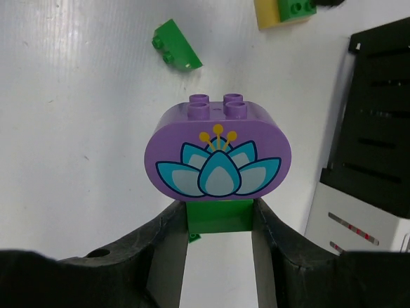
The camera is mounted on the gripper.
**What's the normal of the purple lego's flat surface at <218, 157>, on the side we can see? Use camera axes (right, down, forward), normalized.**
(0.01, 0.41, -0.91)

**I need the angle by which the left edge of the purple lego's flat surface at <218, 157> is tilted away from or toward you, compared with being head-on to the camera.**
Toward by 3 degrees

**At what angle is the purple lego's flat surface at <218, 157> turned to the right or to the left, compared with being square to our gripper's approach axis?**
Right by 6 degrees

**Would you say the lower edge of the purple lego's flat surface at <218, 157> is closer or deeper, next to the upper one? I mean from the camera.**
Deeper

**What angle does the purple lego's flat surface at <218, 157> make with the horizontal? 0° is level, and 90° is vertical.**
19 degrees

